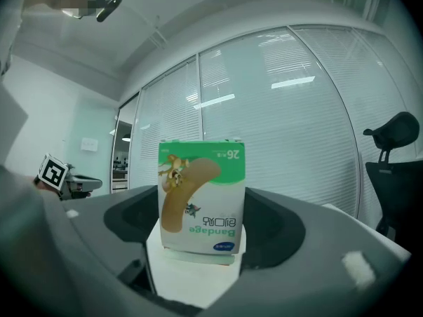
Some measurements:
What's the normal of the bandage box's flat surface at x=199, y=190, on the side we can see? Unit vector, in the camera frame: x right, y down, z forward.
[0.02, 0.02, -1.00]
